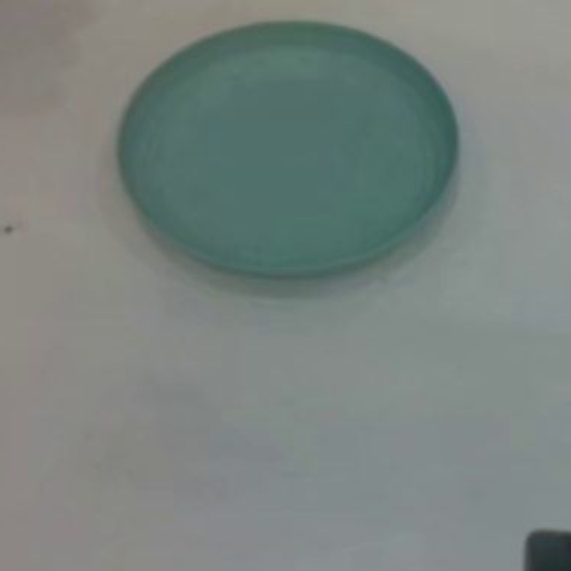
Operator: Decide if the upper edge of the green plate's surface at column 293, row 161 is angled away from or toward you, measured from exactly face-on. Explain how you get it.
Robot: Normal (right, down, forward): x=-0.09, y=-0.56, z=-0.82
Result: away
